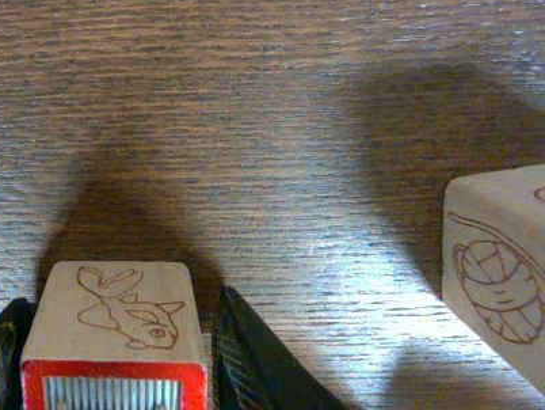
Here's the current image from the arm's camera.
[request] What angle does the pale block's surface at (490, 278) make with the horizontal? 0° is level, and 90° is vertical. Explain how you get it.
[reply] Normal (right, down, forward): (-0.97, 0.14, -0.20)
Up: (0.25, 0.38, -0.89)
Result: 89°
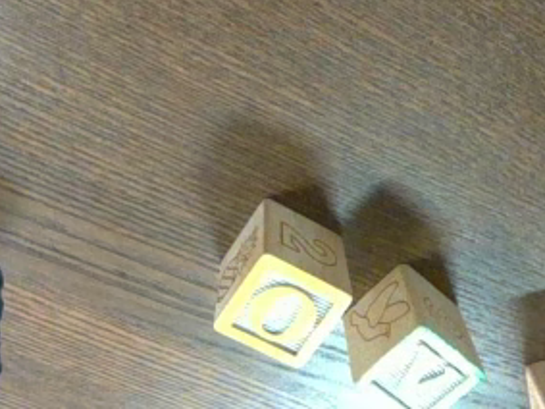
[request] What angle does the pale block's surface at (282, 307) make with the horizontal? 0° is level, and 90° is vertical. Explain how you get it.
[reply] Normal (right, down, forward): (-0.01, 0.50, -0.86)
Up: (0.00, 0.50, -0.87)
Result: 0°
